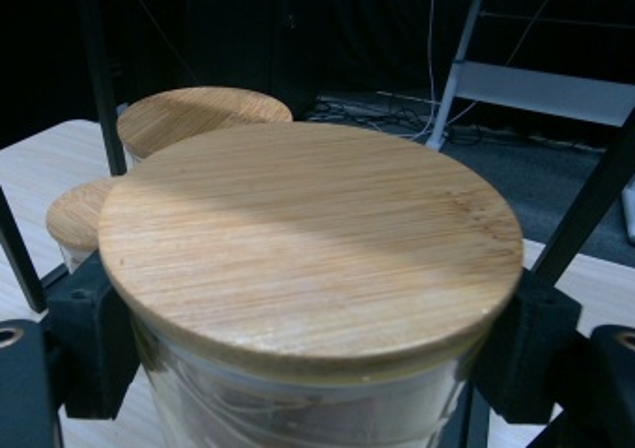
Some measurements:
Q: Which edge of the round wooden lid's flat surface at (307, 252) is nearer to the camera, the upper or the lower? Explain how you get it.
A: Normal (right, down, forward): (0.09, -0.79, -0.60)
Result: Lower
